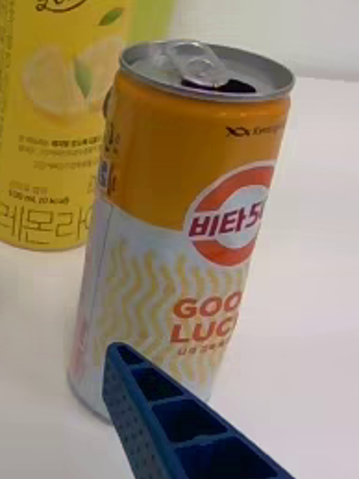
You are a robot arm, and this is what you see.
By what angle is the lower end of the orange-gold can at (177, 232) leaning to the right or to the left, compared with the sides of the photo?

left by 8°

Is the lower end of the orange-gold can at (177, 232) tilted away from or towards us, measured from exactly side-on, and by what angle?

away by 32°

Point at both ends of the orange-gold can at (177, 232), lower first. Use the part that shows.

(151, 427) and (202, 42)

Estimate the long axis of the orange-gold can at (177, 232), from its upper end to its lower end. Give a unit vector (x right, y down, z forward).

x=-0.12, y=0.86, z=0.50

